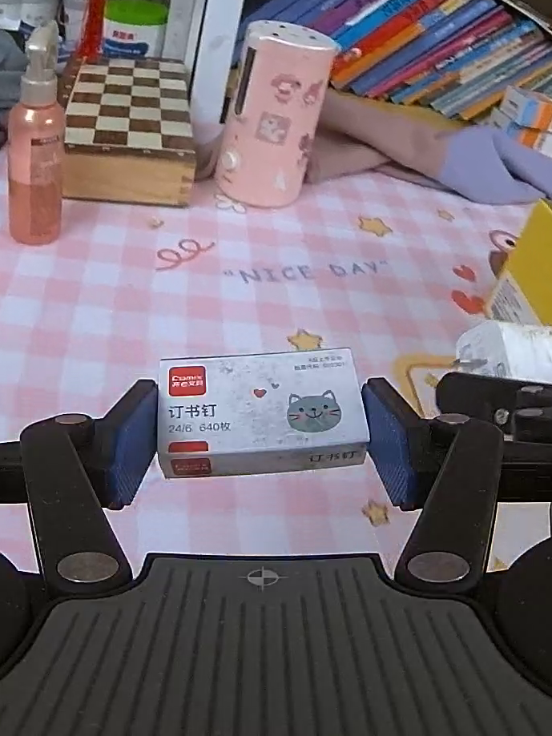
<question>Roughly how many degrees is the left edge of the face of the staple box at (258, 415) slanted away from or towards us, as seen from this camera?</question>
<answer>2 degrees towards us</answer>
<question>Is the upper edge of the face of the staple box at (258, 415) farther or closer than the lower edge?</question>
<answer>farther</answer>
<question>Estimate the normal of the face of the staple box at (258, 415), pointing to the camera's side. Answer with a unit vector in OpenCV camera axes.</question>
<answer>[0.05, -0.60, -0.80]</answer>
